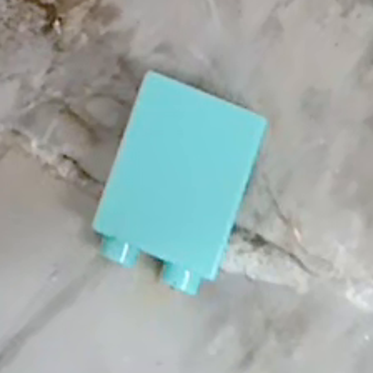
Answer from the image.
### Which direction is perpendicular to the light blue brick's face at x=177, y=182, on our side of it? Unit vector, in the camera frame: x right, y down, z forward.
[-0.02, -0.05, -1.00]

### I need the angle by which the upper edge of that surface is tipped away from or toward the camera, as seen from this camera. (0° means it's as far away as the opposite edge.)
3° away

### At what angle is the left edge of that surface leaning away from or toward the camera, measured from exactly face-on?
1° away

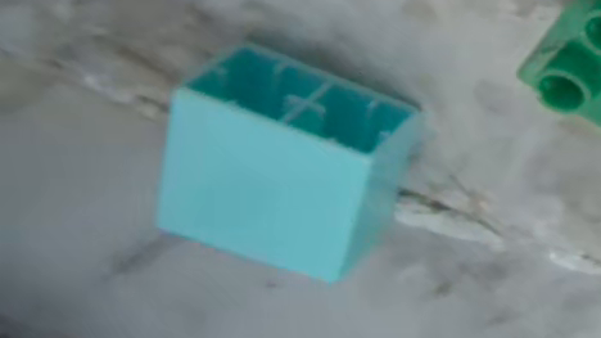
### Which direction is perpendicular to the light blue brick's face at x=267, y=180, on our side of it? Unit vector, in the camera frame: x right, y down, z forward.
[-0.54, 0.62, -0.57]

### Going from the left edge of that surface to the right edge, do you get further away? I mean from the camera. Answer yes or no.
No

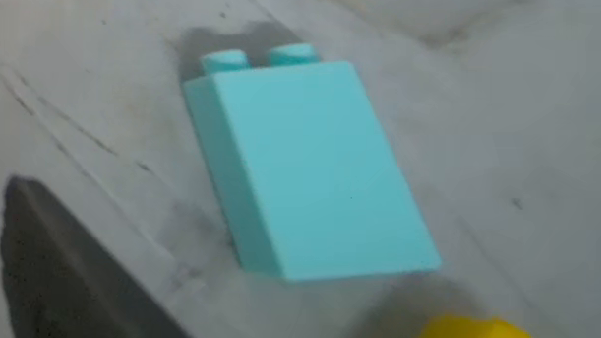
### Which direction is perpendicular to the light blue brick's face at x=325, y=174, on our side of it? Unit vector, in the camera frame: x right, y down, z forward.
[0.52, -0.12, -0.85]

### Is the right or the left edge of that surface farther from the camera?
Right

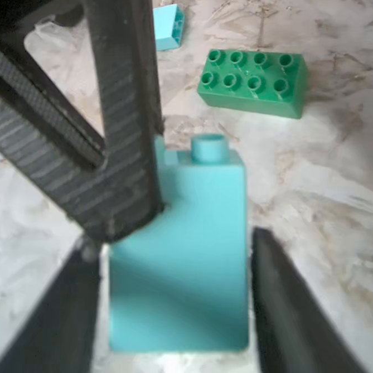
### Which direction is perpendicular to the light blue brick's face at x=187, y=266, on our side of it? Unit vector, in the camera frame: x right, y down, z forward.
[0.01, 0.36, -0.93]

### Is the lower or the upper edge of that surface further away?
Lower

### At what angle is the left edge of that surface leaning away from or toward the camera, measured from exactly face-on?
1° toward

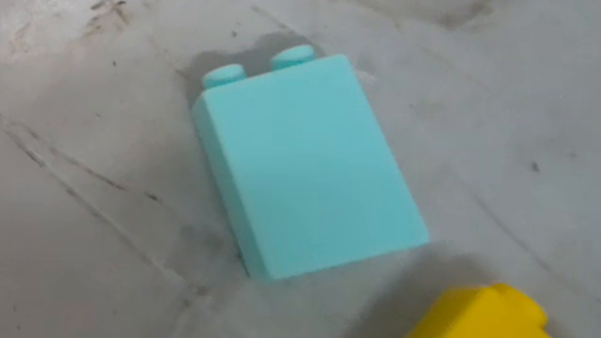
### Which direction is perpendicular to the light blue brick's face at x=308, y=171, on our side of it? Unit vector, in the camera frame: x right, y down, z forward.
[0.29, -0.20, -0.94]

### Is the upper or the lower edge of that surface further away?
Upper

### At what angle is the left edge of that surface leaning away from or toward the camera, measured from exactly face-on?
18° toward

